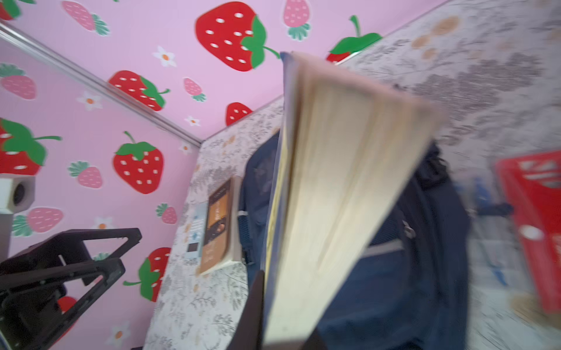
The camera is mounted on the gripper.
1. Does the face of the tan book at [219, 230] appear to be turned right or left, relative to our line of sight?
Left
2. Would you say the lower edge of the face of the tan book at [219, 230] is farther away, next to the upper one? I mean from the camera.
Nope
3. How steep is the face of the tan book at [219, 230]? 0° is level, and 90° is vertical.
7°
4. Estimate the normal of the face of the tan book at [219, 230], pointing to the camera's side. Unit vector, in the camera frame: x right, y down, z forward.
[-0.71, -0.35, -0.61]
